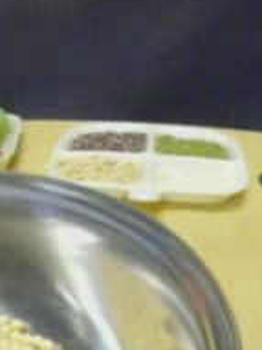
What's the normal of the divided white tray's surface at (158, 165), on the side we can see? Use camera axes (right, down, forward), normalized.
[0.03, -0.91, -0.41]
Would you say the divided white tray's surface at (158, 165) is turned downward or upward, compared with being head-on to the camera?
Up.
